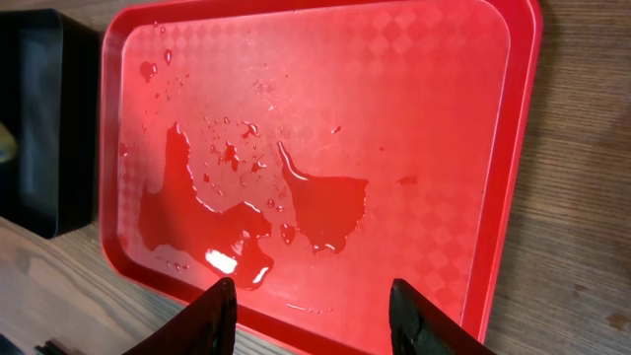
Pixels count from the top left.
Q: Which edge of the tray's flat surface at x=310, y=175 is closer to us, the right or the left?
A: right
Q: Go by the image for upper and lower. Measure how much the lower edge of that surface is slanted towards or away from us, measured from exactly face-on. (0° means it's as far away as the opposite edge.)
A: 4° away
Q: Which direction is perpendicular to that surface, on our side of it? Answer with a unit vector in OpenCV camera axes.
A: (-0.41, 0.07, -0.91)
